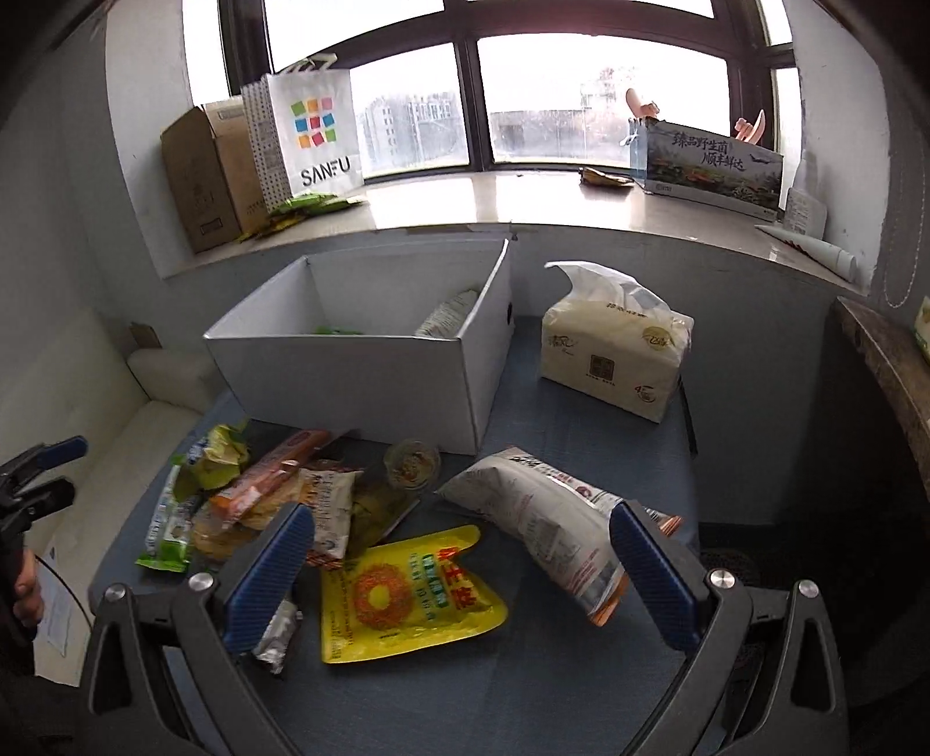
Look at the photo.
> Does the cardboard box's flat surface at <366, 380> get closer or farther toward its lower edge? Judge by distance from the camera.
Farther
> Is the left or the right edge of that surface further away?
Left
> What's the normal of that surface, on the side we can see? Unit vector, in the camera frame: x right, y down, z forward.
x=-0.25, y=0.63, z=-0.73
